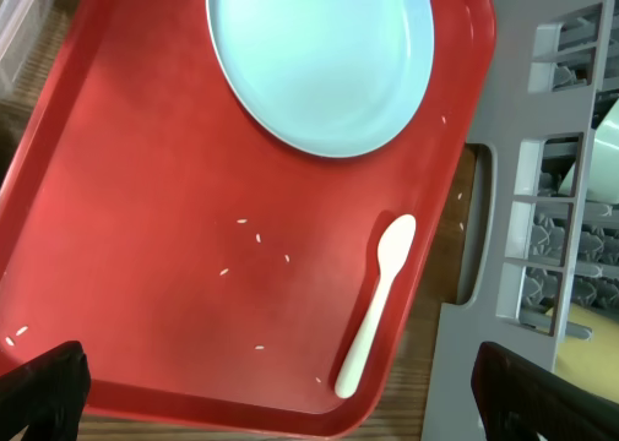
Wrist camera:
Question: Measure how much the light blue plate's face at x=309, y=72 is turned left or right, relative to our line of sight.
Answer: right by 31 degrees

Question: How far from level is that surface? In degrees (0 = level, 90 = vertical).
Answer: 1 degree

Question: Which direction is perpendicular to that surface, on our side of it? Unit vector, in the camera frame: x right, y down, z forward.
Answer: (0.50, 0.07, -0.86)

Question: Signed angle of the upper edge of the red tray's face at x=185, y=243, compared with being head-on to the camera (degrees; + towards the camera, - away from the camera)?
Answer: 7

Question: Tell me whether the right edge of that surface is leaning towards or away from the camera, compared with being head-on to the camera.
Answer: away from the camera

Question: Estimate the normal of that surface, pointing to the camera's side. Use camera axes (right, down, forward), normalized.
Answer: (0.50, 0.07, -0.86)

